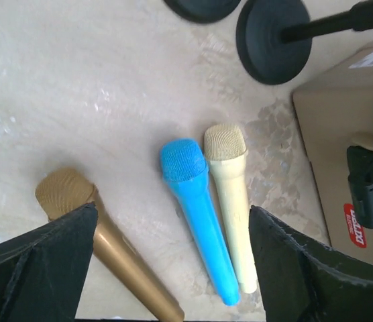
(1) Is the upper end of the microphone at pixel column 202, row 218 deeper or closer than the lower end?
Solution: Closer.
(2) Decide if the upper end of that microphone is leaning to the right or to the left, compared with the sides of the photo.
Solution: To the left.
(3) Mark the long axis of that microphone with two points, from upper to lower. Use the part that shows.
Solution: column 175, row 140 and column 232, row 305
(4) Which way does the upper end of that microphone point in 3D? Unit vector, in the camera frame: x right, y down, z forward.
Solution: (-0.29, -0.86, -0.43)
